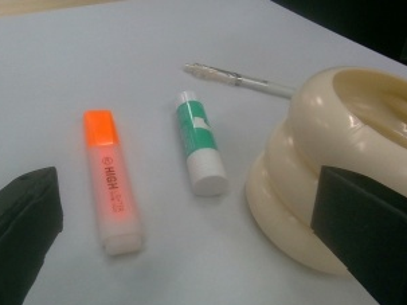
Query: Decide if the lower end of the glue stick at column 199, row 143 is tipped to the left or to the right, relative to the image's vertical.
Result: right
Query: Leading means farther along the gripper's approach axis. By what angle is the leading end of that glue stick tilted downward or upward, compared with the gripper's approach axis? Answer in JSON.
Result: {"direction": "up", "degrees": 34}
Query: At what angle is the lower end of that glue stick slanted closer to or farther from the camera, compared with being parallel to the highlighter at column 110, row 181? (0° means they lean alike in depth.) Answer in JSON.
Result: {"direction": "closer", "degrees": 3}
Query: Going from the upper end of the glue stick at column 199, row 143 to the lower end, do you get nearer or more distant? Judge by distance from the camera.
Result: nearer
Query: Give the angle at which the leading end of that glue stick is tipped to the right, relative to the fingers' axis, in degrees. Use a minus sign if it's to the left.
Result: -8
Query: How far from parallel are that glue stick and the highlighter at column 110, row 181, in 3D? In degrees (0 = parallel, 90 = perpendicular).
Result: 9 degrees
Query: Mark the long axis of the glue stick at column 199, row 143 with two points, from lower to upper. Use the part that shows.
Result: column 213, row 195 and column 185, row 91
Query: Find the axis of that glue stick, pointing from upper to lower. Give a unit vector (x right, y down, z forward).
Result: x=0.21, y=0.76, z=-0.62
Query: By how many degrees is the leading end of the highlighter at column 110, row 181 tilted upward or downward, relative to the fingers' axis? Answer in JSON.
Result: {"direction": "up", "degrees": 34}
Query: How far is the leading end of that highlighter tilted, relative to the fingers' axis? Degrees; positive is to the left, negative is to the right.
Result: 19
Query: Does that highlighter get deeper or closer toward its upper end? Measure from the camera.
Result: deeper
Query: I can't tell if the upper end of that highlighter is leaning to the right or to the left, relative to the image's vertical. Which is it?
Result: left
